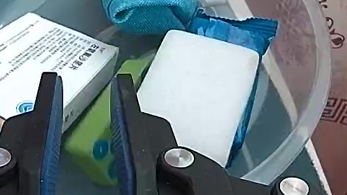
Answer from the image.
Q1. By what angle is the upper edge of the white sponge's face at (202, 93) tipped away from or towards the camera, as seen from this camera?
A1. Away by 26 degrees.

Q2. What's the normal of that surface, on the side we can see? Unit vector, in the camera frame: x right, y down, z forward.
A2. x=-0.03, y=-0.42, z=-0.91

